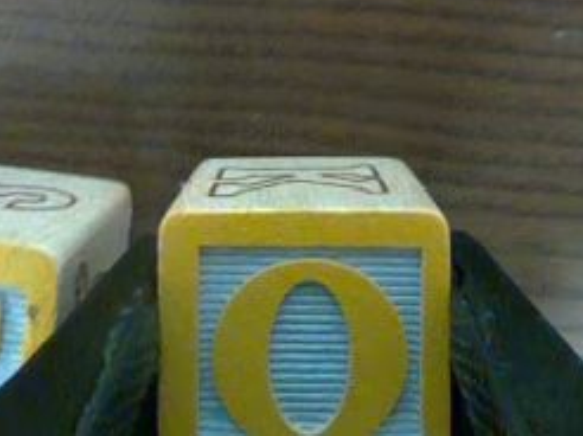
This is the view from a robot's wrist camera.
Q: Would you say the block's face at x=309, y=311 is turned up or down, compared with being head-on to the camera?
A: Down
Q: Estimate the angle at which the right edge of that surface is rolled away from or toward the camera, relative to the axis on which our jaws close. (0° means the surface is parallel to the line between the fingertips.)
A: 0°
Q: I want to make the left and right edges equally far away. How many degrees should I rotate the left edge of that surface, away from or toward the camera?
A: Turn it away from the camera by 1°
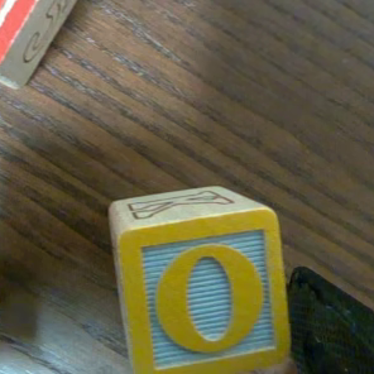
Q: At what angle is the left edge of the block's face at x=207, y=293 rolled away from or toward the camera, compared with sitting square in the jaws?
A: Toward by 5°
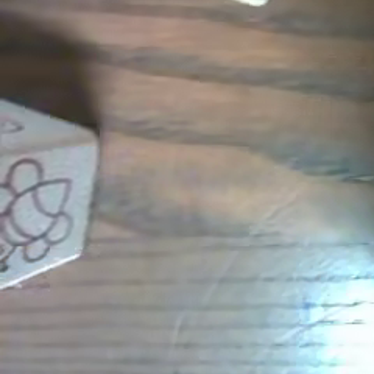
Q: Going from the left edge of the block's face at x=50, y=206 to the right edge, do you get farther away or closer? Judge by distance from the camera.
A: Farther away
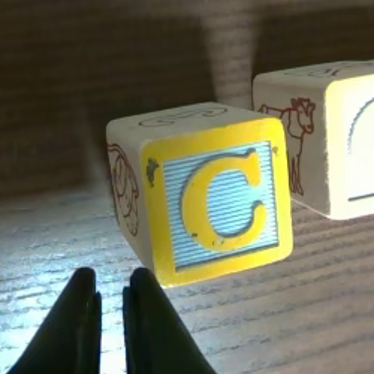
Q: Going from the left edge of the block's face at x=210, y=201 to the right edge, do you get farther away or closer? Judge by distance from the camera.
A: Farther away
